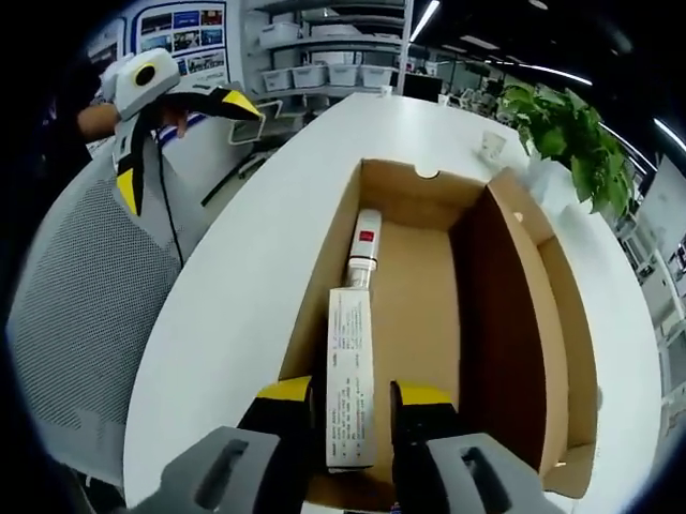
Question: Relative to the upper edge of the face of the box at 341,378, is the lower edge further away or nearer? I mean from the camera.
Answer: Nearer

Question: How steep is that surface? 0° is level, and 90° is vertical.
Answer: 5°

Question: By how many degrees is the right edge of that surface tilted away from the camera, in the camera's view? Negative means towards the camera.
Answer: 1

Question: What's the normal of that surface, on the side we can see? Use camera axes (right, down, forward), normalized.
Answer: [0.03, -0.71, -0.70]

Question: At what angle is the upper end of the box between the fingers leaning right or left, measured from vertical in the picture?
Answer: 1° right

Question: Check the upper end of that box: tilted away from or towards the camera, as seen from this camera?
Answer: Away

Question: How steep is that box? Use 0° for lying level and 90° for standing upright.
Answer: 4°

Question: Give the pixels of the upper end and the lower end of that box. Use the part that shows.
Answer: 351,288 and 347,472

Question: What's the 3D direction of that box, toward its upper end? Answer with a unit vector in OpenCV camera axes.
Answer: [0.05, -0.70, 0.71]

